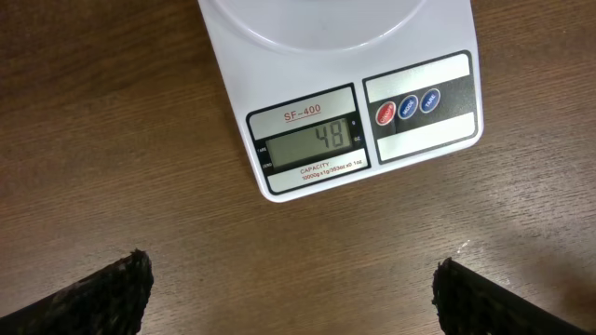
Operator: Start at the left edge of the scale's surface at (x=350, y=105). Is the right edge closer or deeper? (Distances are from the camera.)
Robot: Deeper.
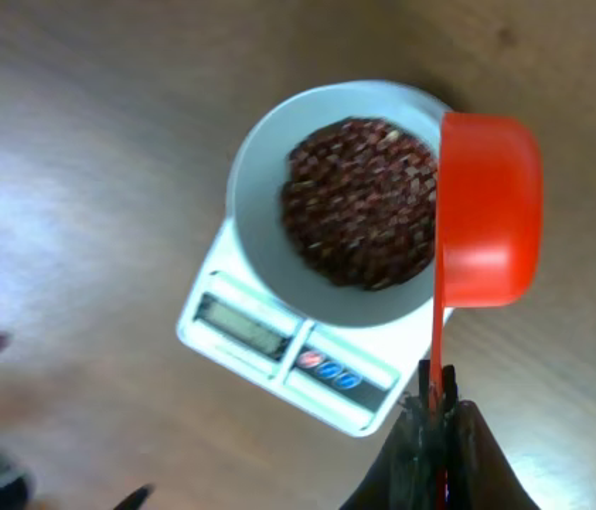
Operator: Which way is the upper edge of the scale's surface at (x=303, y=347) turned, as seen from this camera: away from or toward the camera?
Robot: Toward the camera.
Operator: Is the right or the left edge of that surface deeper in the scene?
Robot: The left edge.
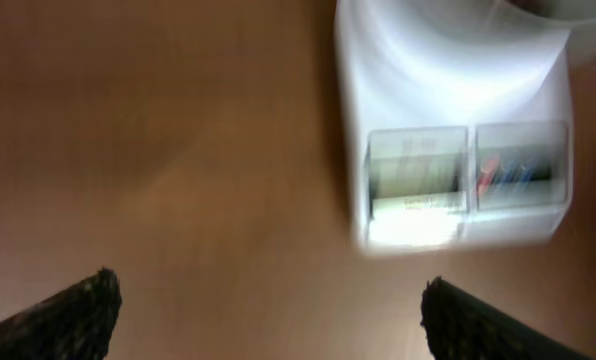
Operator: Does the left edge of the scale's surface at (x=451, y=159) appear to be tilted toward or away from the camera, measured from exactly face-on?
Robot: Toward the camera.
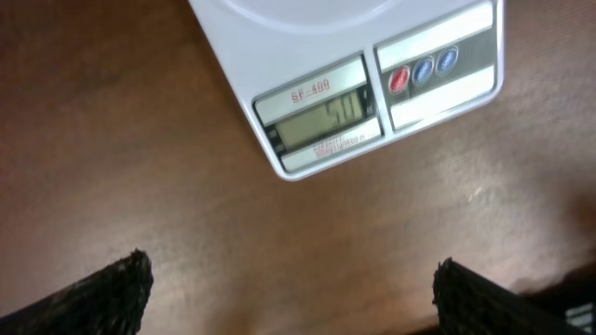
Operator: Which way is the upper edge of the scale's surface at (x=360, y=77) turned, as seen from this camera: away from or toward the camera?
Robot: Toward the camera.
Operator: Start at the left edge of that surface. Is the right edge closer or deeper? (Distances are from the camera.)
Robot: Deeper.
